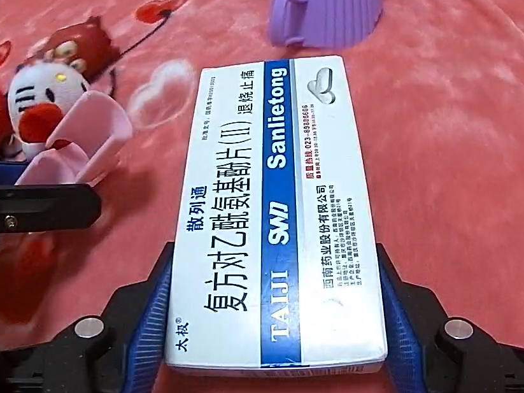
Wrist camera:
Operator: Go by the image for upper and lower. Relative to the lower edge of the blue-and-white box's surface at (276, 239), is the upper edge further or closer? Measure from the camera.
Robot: further
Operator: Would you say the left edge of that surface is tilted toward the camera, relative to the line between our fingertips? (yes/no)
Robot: no
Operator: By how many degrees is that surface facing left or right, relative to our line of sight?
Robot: left by 10°
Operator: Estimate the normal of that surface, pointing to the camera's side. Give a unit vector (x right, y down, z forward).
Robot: (-0.18, -0.52, -0.83)
